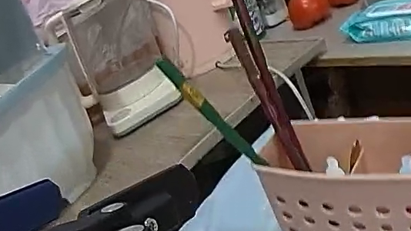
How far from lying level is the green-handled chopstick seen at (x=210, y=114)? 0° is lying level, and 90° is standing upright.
70 degrees

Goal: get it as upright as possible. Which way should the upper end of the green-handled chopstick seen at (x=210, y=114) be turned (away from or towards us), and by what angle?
0 degrees

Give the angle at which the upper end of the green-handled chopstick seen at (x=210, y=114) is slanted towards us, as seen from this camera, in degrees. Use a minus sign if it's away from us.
23

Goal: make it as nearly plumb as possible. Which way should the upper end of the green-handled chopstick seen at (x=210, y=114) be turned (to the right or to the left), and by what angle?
turn it right by 20 degrees

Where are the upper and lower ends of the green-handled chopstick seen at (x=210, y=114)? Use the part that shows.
(x=158, y=57) and (x=264, y=168)

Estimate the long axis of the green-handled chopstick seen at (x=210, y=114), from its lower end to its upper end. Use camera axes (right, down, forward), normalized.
[-0.67, -0.65, -0.37]

